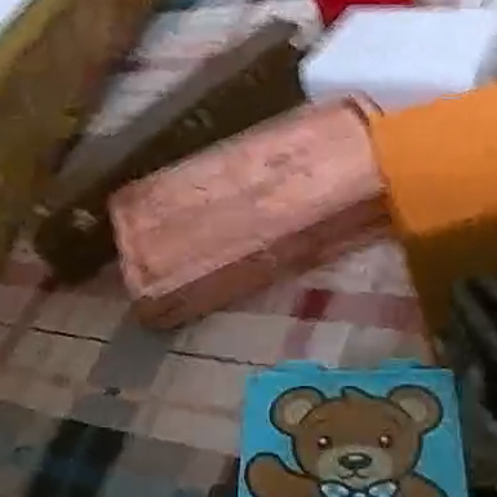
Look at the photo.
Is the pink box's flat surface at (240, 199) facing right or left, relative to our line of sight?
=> left
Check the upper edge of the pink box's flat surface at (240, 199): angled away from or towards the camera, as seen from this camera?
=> away
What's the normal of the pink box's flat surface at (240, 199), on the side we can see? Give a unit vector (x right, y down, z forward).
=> [-0.33, -0.62, -0.71]
